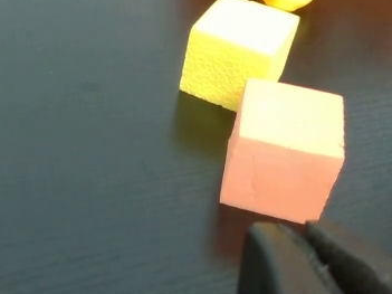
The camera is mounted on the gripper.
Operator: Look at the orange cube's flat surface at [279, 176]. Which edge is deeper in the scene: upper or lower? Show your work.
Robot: Normal (right, down, forward): (-0.19, 0.60, -0.78)
Result: Lower
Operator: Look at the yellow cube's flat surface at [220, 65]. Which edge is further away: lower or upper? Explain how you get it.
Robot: Normal (right, down, forward): (-0.42, 0.55, -0.72)
Result: Lower
